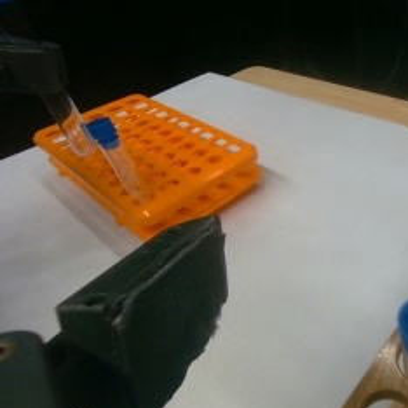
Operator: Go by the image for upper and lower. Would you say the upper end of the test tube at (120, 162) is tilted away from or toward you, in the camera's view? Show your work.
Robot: Ends: upper (97, 119); lower (141, 202)
Axis, lower to upper (right, down, forward): x=-0.24, y=-0.72, z=-0.65
Result: toward me
